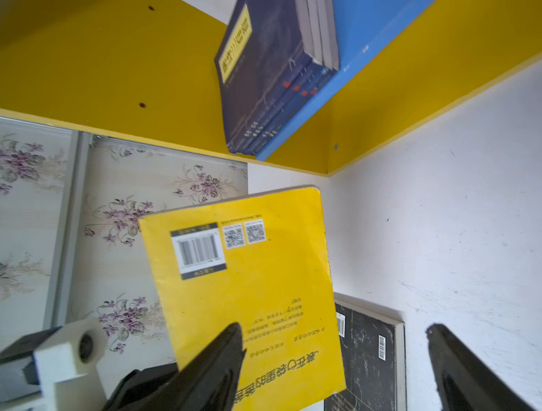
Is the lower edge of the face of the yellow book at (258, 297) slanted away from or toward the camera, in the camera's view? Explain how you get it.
Normal (right, down, forward): [0.03, 0.11, -0.99]
Result: Away
